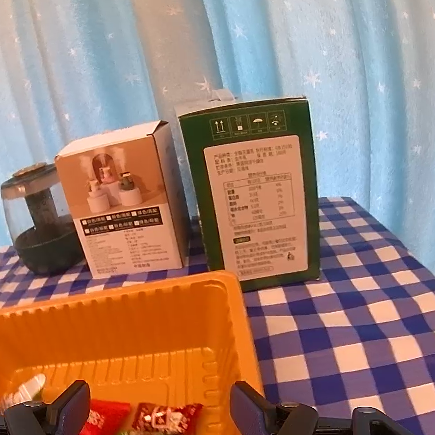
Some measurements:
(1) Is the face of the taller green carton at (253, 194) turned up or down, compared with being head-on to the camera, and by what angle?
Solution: Down by 17°
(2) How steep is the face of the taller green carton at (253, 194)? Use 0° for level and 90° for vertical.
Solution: 88°
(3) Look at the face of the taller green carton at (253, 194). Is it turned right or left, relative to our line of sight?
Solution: Right
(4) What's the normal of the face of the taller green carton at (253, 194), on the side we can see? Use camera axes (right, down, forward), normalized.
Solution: (0.10, 0.35, -0.93)
